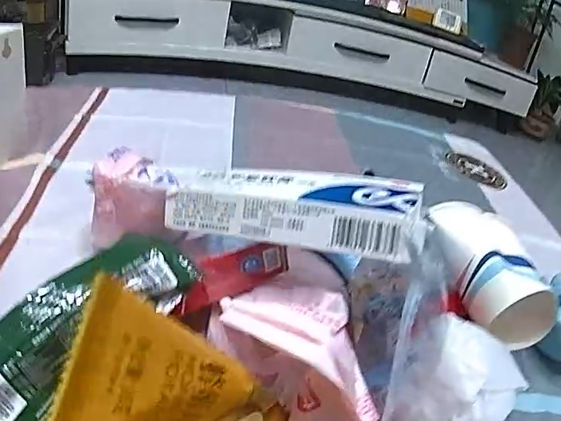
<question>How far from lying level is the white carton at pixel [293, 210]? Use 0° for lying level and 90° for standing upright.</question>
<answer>19°</answer>
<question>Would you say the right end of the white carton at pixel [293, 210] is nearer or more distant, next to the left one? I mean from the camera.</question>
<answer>Nearer</answer>
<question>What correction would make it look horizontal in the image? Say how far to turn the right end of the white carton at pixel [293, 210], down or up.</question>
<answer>Turn it up by 7°</answer>
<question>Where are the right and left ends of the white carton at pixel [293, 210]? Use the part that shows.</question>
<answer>[418, 227] and [166, 198]</answer>
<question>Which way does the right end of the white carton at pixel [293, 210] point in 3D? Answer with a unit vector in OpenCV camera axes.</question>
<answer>(0.89, 0.10, -0.44)</answer>
